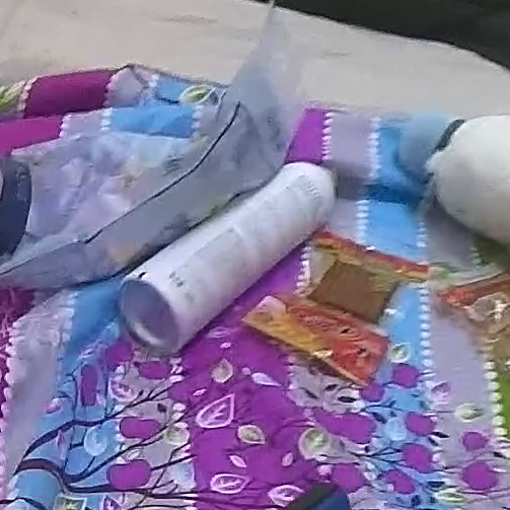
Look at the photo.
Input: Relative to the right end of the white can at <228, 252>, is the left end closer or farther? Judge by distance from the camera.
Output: closer
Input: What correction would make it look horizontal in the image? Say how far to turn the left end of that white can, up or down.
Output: turn it up by 39°
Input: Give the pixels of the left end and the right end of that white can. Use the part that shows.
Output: <129, 334> and <330, 174>
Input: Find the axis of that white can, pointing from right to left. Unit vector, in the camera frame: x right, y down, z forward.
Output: (-0.59, 0.48, -0.65)
